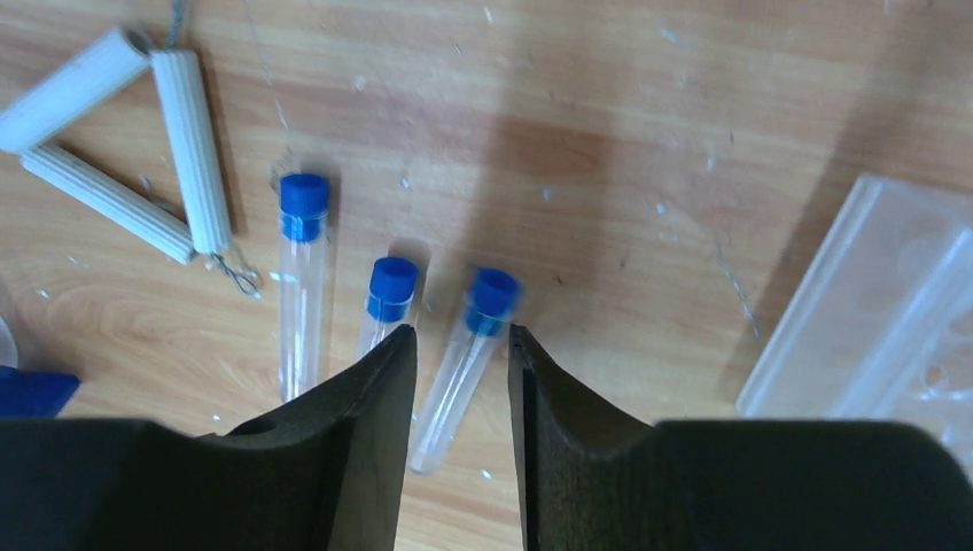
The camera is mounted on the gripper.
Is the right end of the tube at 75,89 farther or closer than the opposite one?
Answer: Closer.
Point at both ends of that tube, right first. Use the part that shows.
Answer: 140,33 and 3,150
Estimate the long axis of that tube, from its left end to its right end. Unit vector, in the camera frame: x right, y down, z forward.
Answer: [0.87, -0.38, -0.33]
